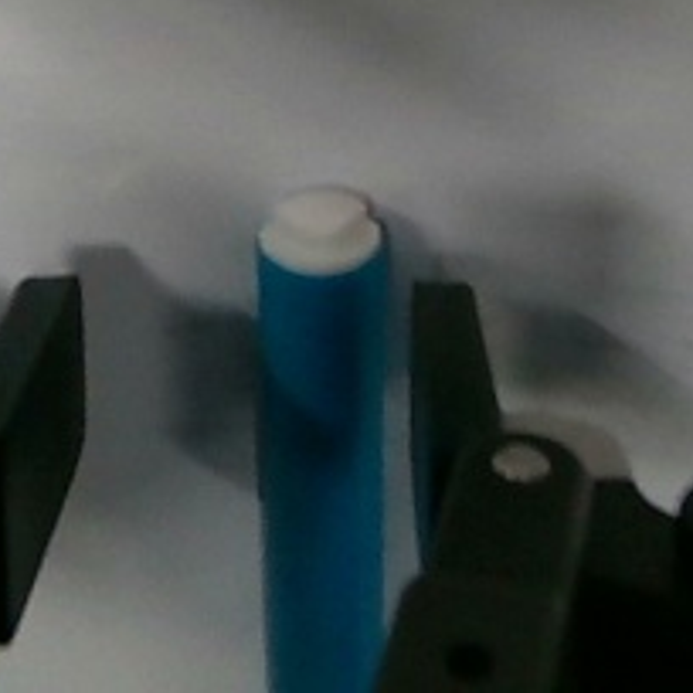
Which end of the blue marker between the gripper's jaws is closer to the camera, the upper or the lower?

the upper end

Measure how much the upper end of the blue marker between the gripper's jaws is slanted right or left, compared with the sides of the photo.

0°

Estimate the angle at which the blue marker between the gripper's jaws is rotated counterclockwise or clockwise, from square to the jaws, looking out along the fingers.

0°

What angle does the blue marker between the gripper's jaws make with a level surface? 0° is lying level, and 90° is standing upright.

1°

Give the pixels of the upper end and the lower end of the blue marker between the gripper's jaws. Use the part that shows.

[325, 191] and [329, 691]

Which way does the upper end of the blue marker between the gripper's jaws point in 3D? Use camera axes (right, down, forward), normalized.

(0.00, -0.88, -0.48)

